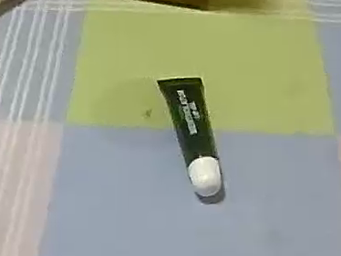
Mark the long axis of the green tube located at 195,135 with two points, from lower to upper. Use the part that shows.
211,196 and 177,74
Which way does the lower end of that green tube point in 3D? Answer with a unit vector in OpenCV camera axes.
(0.17, 0.68, -0.71)
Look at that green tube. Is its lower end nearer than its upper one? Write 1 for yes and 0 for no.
1
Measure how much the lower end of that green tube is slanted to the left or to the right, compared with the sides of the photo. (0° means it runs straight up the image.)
16° right
